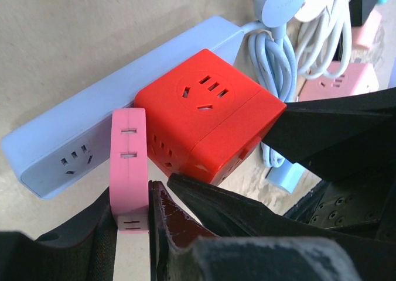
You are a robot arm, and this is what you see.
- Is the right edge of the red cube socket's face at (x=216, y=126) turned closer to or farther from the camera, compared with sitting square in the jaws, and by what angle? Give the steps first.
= Normal (right, down, forward): [0.16, -0.45, -0.88]
Line between the fingertips: [0.98, 0.01, 0.19]
Result: closer to the camera by 1 deg
